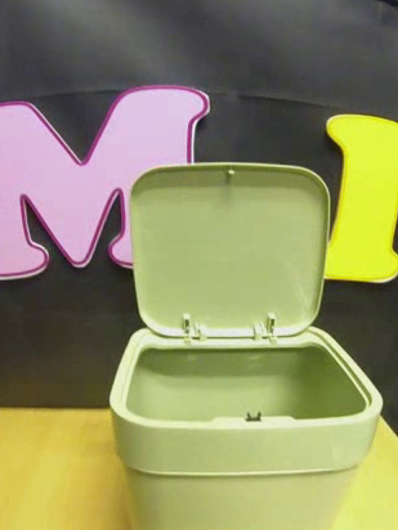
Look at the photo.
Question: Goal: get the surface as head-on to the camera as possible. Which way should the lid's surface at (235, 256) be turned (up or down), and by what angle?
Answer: turn it up by 14°

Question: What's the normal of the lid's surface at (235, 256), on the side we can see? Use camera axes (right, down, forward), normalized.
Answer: x=0.02, y=0.27, z=-0.96

